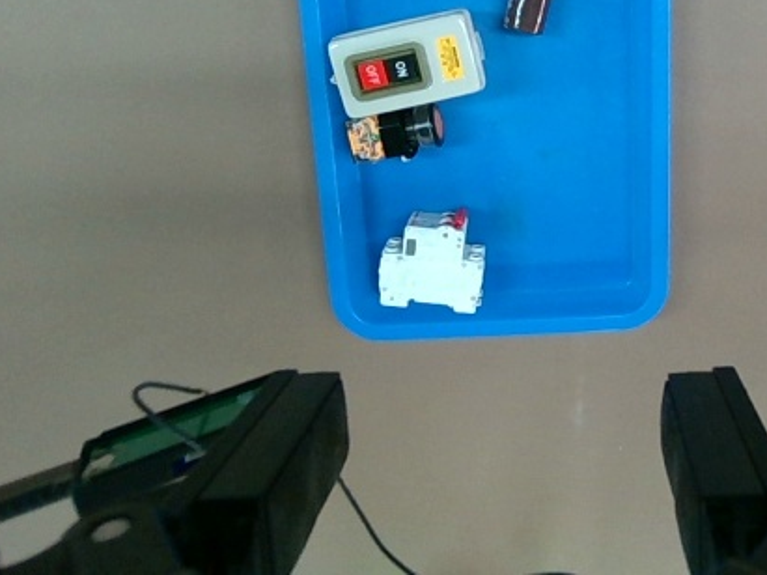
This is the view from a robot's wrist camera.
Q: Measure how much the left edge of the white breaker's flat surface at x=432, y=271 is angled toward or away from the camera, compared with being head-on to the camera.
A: 7° away
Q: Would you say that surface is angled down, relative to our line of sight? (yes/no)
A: yes
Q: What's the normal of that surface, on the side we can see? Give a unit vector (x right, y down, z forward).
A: x=-0.17, y=0.36, z=-0.92
